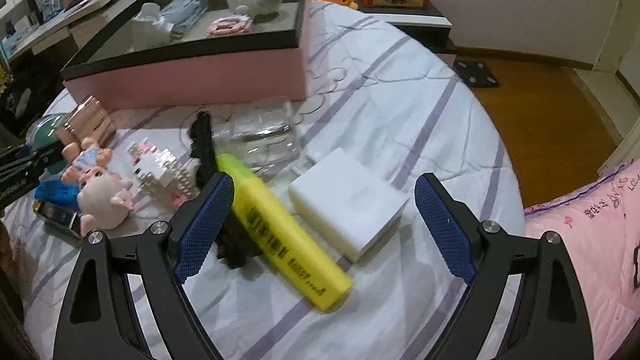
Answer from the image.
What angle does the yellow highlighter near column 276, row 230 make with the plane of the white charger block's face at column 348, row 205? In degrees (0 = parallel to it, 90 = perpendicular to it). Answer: 3 deg
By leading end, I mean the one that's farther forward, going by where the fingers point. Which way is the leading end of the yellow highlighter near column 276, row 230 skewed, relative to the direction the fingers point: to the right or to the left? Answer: left
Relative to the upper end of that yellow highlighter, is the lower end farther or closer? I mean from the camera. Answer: closer
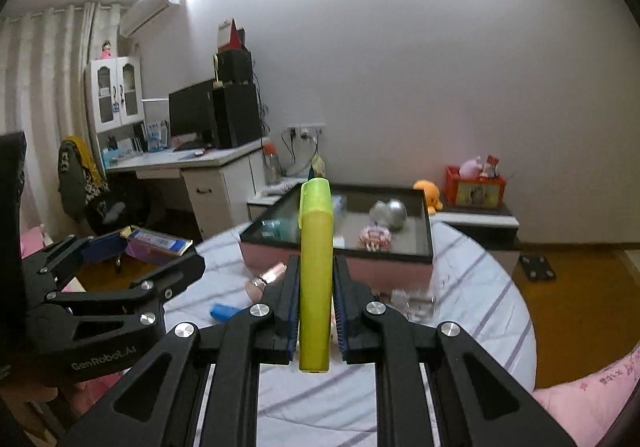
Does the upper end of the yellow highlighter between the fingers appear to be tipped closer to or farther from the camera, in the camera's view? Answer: farther
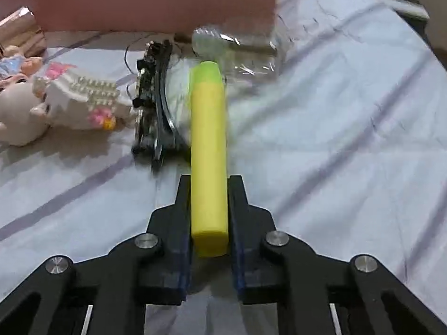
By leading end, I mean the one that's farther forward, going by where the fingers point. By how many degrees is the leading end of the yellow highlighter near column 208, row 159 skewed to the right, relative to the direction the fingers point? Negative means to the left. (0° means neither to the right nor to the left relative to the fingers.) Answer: 0
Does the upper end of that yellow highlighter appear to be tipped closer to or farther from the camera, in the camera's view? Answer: farther
